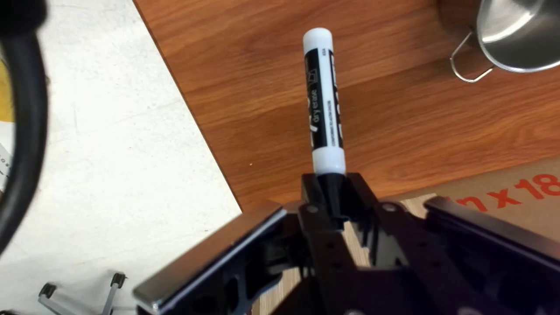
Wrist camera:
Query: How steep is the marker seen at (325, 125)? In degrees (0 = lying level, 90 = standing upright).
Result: 50 degrees
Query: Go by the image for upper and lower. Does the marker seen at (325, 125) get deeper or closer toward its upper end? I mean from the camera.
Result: deeper
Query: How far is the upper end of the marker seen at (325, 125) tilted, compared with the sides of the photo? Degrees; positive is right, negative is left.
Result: -5
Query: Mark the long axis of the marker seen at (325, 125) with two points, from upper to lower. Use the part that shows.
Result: (317, 27) and (333, 217)
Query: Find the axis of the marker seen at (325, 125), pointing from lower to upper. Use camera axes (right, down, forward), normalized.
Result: [-0.04, -0.96, 0.28]
